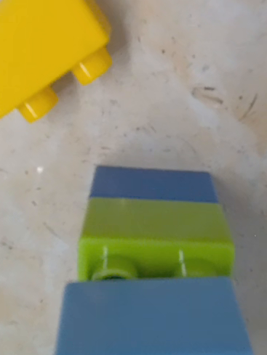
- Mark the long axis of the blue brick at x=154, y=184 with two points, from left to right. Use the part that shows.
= x=90, y=182 and x=218, y=187
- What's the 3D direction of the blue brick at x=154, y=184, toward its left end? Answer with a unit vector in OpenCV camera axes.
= x=-1.00, y=-0.04, z=0.00
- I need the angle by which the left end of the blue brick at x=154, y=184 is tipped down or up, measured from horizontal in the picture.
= up by 2 degrees
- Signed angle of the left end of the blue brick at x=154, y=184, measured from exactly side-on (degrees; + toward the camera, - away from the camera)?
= 3
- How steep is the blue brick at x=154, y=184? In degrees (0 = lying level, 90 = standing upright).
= 1 degree
